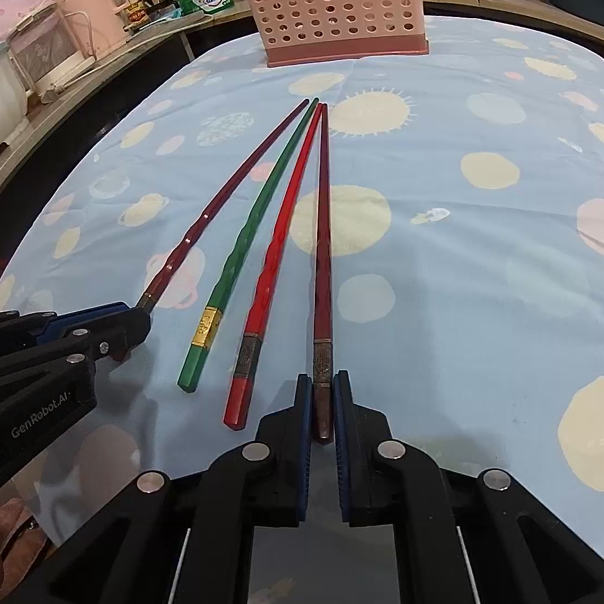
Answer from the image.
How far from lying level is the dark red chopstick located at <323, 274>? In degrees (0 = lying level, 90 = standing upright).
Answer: 1 deg
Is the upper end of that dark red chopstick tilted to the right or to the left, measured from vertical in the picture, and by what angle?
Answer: to the right by 1 deg
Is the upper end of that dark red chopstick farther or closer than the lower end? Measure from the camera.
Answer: farther
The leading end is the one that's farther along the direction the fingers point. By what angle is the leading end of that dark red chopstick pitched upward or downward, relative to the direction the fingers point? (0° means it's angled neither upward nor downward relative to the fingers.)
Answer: upward by 44 deg
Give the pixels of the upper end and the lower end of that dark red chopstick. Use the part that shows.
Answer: <325, 106> and <321, 443>
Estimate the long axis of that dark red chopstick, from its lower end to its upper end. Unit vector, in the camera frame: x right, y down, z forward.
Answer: (0.04, -0.86, 0.52)
